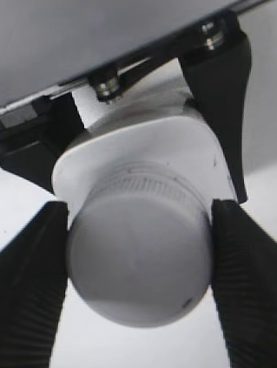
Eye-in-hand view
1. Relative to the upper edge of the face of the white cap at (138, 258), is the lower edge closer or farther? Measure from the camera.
farther
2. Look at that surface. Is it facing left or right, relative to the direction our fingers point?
left
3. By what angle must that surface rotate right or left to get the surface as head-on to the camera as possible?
turn it right by 8 degrees
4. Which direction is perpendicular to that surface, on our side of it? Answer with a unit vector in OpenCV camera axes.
x=-0.12, y=0.28, z=-0.95
